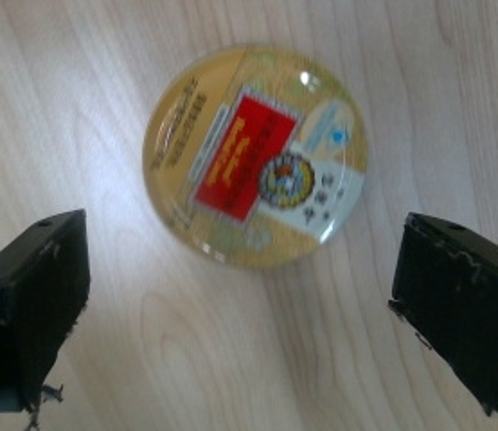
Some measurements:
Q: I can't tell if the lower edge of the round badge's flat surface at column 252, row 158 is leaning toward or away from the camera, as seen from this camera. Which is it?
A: away
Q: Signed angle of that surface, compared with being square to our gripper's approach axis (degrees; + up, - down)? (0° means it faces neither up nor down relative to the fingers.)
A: 2
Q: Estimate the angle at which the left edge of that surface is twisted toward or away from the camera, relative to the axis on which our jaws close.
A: 2 degrees away
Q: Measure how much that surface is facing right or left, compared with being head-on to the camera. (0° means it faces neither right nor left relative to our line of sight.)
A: 5 degrees right
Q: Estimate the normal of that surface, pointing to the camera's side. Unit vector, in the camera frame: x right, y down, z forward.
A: x=0.07, y=0.28, z=-0.96
